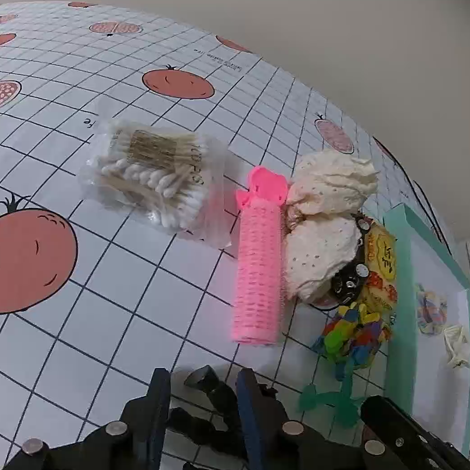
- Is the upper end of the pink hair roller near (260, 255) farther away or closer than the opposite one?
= Farther away.
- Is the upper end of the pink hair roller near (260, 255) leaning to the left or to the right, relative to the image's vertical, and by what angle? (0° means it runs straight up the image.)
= Right by 2°.
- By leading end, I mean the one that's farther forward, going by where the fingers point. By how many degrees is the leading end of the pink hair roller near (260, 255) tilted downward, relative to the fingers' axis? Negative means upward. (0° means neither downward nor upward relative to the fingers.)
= -60
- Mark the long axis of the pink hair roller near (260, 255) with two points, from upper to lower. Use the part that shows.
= (261, 166) and (254, 344)
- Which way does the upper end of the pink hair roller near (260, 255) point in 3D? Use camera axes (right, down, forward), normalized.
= [0.07, -0.86, 0.51]
